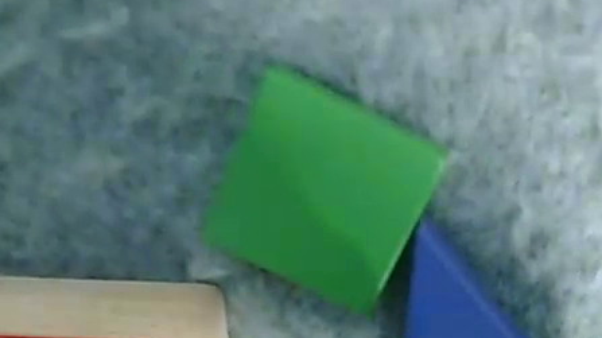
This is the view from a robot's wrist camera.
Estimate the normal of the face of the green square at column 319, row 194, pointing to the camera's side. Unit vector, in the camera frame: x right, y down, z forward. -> x=-0.26, y=0.16, z=-0.95
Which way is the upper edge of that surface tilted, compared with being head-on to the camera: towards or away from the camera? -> Towards
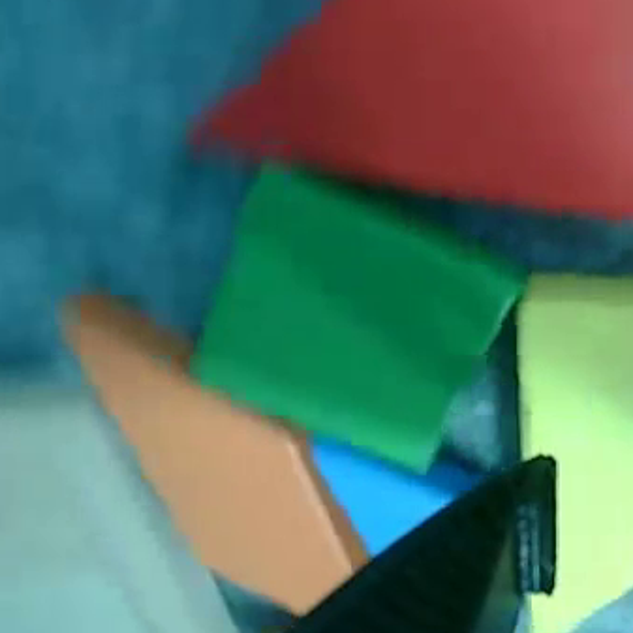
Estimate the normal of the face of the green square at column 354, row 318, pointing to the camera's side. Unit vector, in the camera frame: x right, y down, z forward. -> x=-0.32, y=0.45, z=-0.83
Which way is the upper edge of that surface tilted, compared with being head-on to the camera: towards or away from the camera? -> Towards
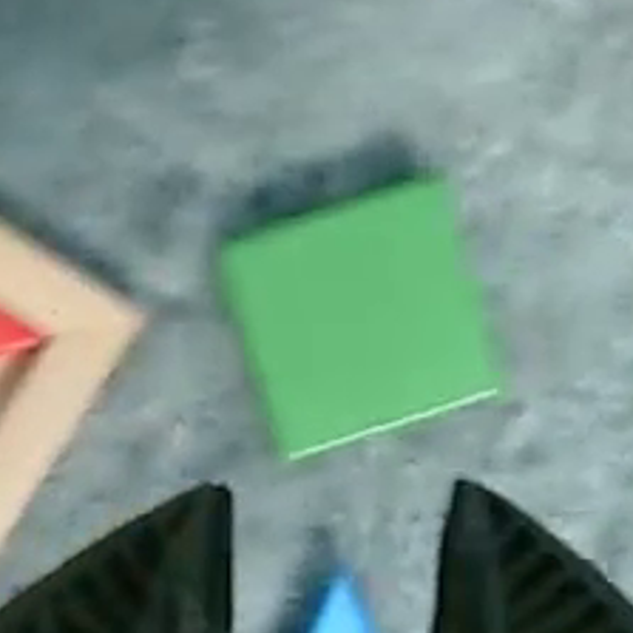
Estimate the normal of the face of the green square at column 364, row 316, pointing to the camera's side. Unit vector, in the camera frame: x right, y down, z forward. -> x=0.07, y=0.08, z=-0.99
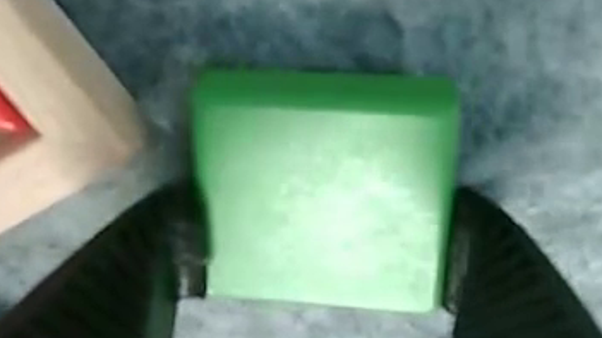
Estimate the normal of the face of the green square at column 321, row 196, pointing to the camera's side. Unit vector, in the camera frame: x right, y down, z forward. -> x=-0.11, y=0.51, z=-0.86
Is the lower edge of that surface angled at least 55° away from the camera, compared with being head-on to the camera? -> No
